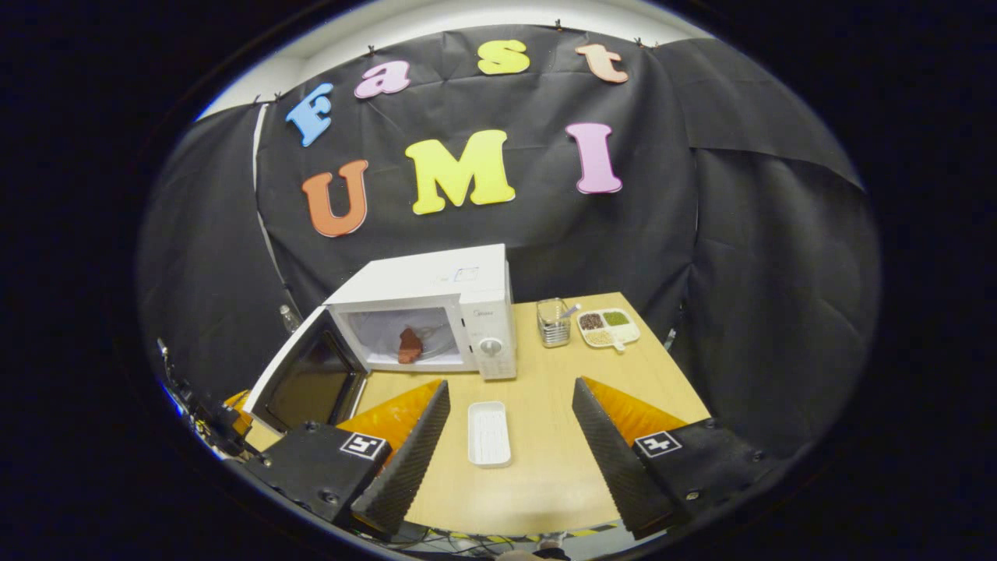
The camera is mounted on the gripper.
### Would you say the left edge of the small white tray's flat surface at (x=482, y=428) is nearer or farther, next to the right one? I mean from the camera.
Farther

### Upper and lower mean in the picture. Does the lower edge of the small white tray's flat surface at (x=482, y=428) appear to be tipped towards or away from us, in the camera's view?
Towards

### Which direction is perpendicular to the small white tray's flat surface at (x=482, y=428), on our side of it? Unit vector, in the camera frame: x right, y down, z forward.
x=-0.08, y=-0.90, z=-0.43

